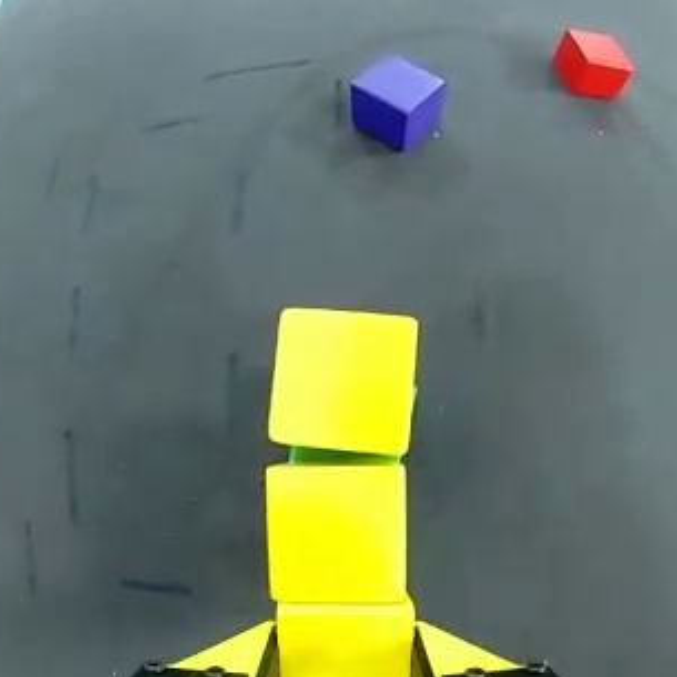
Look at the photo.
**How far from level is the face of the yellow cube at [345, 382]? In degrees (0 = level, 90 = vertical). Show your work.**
Normal (right, down, forward): x=-0.07, y=-0.22, z=-0.97
Up: x=-0.06, y=-0.23, z=-0.97
Result: 1 degree

